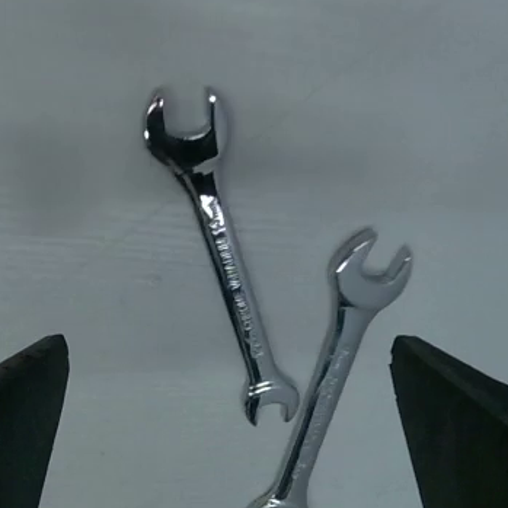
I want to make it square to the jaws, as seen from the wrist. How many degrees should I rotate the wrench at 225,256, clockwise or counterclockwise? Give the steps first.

Ends: upper 170,87; lower 279,424
Axis, lower to upper (right, down, forward): [-0.25, -0.85, -0.46]
Fingers: [-0.03, -0.73, 0.68]
Result: turn it CW by 16 deg

